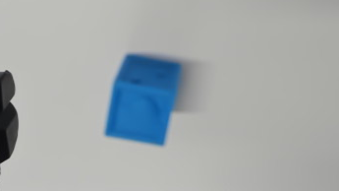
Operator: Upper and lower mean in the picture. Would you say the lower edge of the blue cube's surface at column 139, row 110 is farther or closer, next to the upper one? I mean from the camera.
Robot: Farther.
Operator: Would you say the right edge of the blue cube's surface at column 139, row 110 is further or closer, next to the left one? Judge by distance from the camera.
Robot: Closer.
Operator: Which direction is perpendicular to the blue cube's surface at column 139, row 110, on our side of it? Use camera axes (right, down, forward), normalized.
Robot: [-0.14, 0.50, -0.85]
